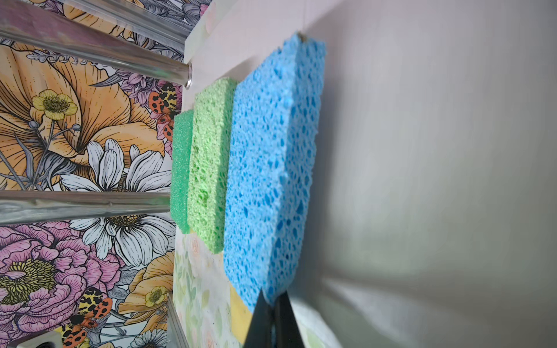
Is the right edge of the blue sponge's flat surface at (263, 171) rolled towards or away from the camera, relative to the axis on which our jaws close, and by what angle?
towards by 60 deg
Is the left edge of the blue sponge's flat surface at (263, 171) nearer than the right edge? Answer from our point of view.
nope
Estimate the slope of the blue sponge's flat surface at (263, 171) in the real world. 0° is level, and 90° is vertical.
7 deg
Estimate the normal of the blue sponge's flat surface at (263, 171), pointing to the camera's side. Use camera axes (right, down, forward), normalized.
[-0.84, -0.06, -0.53]
